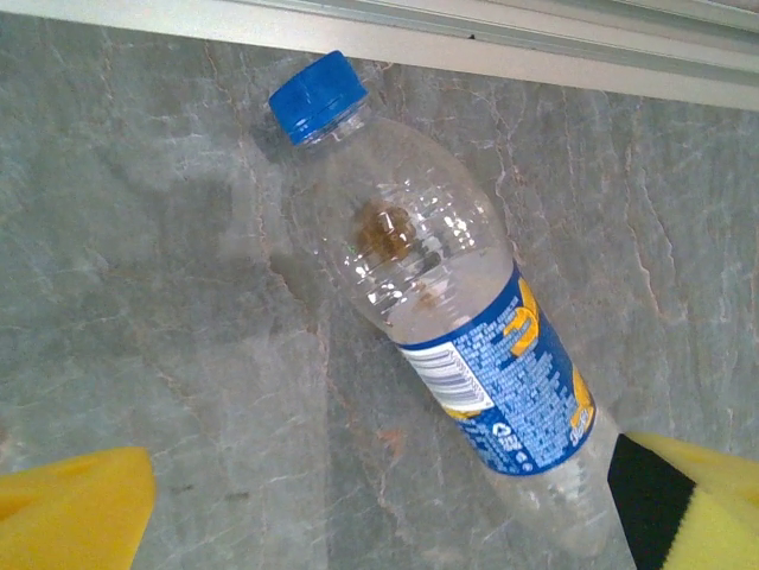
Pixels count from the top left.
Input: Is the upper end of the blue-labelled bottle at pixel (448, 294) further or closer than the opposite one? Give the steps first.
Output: Ends: upper (296, 74); lower (617, 540)
Axis, lower to upper (right, down, forward): x=-0.57, y=-0.79, z=-0.21
Result: closer
